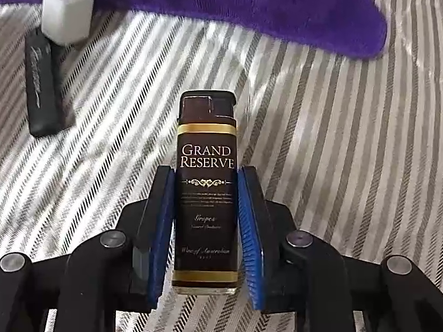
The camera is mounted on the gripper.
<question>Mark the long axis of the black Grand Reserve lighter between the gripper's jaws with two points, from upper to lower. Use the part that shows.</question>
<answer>(207, 91) and (206, 294)</answer>
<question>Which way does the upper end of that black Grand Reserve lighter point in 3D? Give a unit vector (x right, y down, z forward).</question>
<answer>(-0.01, -0.97, 0.26)</answer>
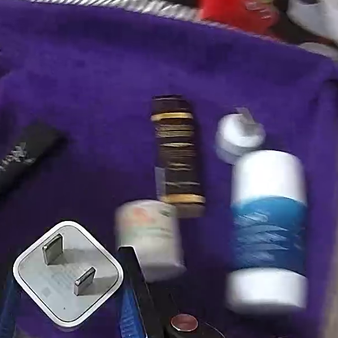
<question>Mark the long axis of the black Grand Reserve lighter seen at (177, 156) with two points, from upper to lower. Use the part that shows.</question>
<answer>(171, 94) and (181, 218)</answer>
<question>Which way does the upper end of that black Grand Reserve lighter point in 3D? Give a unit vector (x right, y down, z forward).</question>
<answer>(-0.05, -0.85, 0.52)</answer>
